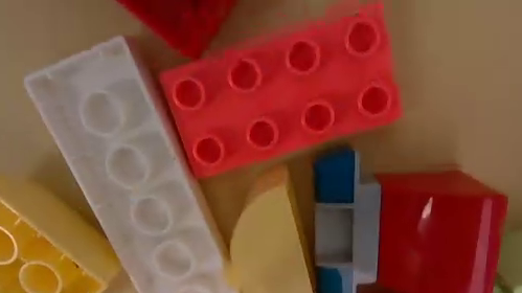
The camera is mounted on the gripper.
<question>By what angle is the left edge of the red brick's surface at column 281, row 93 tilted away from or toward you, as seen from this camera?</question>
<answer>Away from me by 3 degrees.</answer>
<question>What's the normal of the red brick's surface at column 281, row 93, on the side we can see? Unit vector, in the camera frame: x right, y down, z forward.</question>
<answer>[-0.09, 0.10, -0.99]</answer>
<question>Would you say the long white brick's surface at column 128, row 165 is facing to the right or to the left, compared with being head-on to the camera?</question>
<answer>To the left.</answer>
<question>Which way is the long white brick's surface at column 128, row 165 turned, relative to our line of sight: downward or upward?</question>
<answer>Downward.</answer>
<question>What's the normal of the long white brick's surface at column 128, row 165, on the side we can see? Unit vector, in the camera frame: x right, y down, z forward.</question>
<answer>[-0.10, 0.15, -0.98]</answer>
